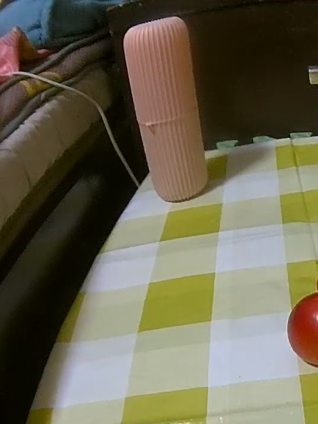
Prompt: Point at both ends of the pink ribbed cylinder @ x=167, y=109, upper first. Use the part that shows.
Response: x=155, y=20 and x=184, y=199

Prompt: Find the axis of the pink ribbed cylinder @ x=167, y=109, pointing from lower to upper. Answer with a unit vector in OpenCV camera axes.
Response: x=-0.25, y=-0.85, z=-0.46

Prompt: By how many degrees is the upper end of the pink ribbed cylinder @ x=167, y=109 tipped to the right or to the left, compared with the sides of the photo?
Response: 9 degrees left

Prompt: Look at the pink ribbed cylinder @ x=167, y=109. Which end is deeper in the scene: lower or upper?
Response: lower

